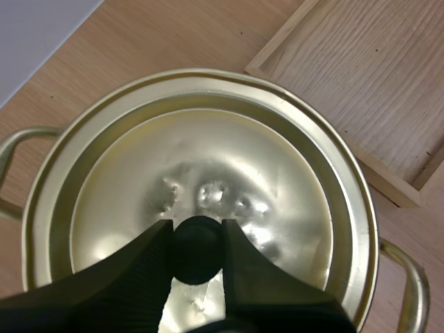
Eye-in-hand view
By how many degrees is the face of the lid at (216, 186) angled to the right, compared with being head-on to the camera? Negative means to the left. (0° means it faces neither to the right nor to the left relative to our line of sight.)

-2

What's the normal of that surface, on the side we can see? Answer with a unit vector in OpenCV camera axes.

[-0.02, -0.03, -1.00]

